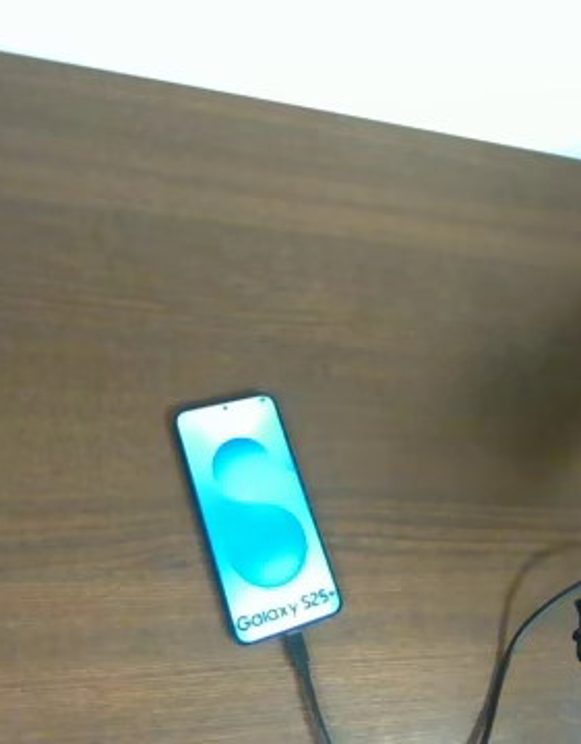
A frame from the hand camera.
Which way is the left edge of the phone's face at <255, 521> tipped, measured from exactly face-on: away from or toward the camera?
Toward

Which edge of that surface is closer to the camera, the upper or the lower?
Lower

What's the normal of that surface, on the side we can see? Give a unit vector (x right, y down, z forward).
x=0.29, y=-0.40, z=-0.87

